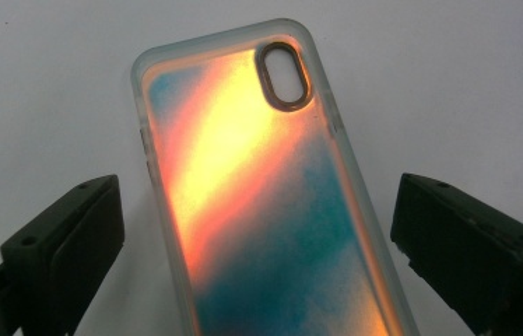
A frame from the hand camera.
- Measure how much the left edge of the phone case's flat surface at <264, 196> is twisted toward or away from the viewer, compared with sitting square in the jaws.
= toward the viewer by 1 deg
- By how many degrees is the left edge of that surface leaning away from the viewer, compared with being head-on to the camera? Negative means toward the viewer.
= -8
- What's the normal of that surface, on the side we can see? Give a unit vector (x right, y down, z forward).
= x=0.12, y=-0.23, z=-0.97
